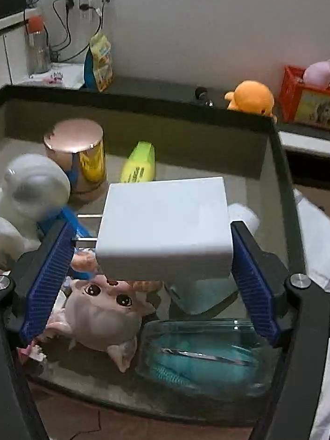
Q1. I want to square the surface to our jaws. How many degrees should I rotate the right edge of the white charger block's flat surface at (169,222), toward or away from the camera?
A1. Turn it away from the camera by 6 degrees.

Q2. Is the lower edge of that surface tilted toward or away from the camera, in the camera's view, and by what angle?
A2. Toward by 35 degrees.

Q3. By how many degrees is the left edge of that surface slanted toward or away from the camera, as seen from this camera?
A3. Away by 3 degrees.

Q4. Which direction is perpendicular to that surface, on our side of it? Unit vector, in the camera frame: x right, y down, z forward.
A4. (-0.05, -0.59, -0.81)

